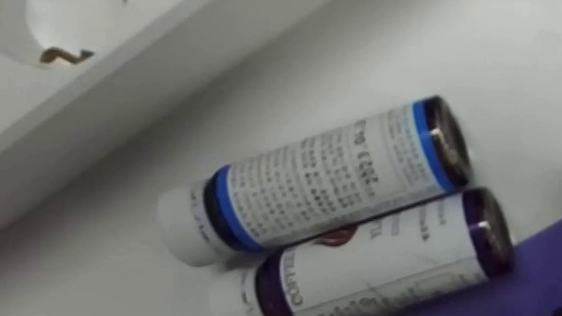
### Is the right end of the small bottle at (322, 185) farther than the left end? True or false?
False.

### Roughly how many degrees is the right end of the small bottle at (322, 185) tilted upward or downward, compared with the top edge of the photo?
19 degrees upward.

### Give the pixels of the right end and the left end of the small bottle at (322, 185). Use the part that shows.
(463, 137) and (164, 240)

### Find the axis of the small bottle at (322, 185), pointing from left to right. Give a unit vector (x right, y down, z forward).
[0.85, -0.34, -0.41]

